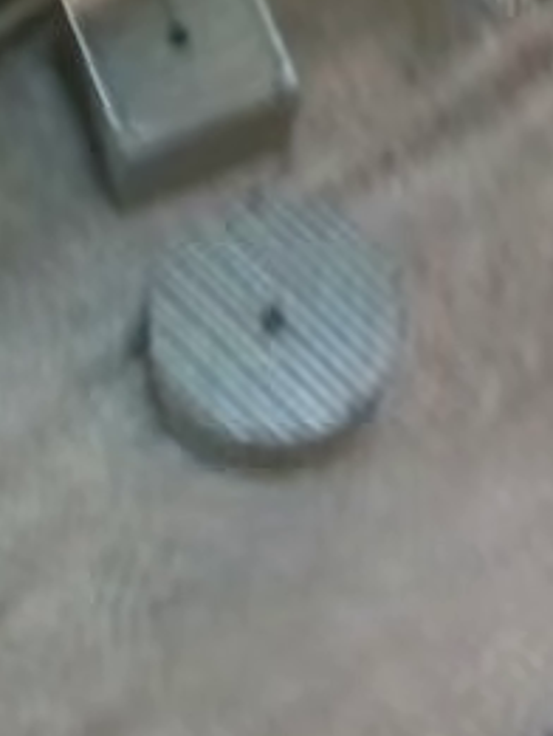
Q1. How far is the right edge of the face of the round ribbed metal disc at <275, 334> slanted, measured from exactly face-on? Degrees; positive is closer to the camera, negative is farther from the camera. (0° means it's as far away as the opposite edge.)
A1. -1

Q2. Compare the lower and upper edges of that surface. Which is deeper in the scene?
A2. upper

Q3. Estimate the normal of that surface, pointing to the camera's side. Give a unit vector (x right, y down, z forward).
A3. x=0.01, y=-0.34, z=-0.94

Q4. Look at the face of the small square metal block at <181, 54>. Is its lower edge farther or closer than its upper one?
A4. closer

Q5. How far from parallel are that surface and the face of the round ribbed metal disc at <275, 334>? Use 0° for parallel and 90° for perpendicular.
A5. 4°

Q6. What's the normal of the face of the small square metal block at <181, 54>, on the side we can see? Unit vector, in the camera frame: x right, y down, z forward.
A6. x=0.05, y=-0.30, z=-0.95

